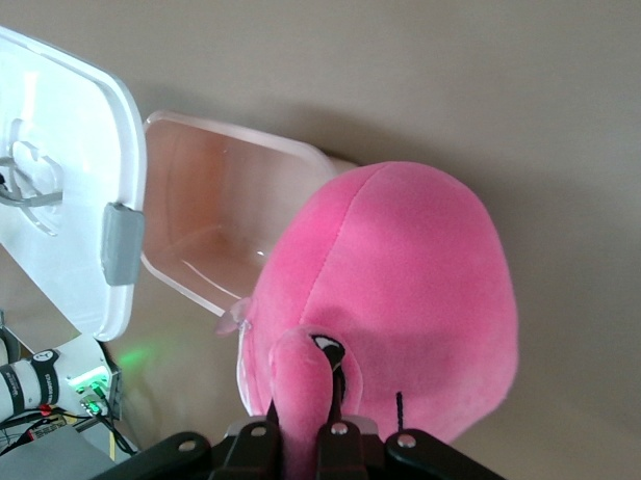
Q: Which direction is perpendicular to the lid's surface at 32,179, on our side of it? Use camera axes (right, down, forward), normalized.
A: (-0.48, 0.25, -0.84)
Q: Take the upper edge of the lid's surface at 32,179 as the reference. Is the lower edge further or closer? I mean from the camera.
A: Further.
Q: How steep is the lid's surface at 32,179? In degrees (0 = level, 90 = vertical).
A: 8°.
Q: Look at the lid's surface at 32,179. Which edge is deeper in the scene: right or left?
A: Left.
